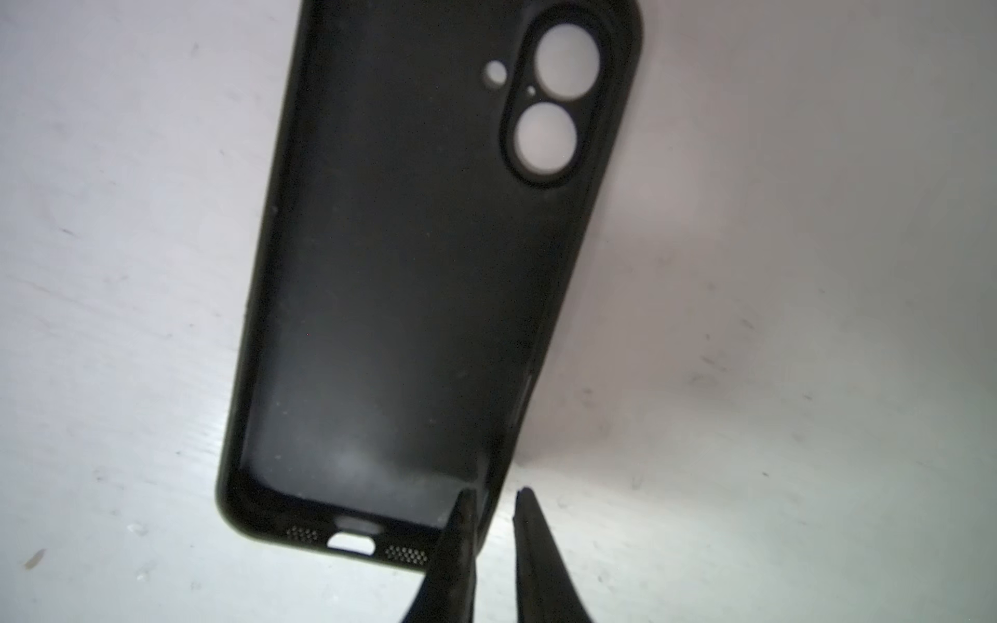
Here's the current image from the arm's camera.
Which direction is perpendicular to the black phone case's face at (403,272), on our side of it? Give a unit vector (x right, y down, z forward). [0.08, 0.20, -0.98]
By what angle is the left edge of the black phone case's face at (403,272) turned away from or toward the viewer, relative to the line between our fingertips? 4° toward
